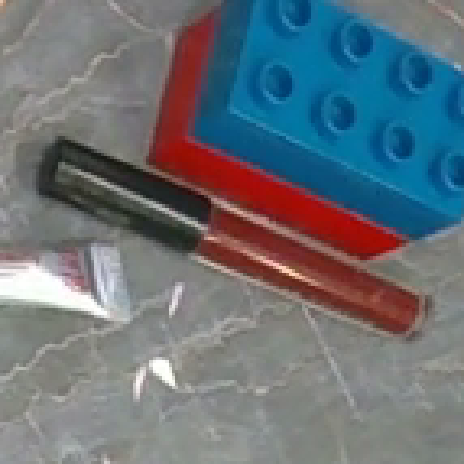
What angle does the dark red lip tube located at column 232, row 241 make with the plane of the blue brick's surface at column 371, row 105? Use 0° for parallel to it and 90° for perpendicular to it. 1 degree
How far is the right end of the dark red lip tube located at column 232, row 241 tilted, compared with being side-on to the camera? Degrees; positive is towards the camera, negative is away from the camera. -23
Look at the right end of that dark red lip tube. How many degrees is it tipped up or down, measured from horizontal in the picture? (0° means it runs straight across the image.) Down by 24 degrees
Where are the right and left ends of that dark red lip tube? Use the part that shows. column 421, row 324 and column 44, row 158
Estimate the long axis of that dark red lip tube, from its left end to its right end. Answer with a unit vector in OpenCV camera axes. [0.85, 0.37, 0.38]
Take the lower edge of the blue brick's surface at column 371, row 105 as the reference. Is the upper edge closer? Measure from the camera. No
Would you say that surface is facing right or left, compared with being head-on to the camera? Right
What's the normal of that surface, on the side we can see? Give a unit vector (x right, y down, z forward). [0.49, -0.21, -0.85]
